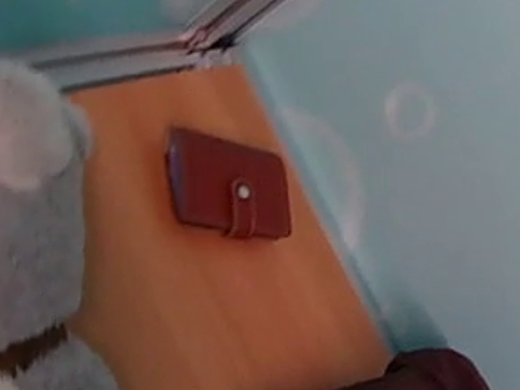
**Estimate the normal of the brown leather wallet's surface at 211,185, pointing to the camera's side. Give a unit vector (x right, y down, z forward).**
[0.63, -0.37, -0.68]

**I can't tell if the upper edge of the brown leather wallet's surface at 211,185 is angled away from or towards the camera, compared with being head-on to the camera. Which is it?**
Away

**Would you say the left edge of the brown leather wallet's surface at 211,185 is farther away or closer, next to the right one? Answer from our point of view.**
Closer

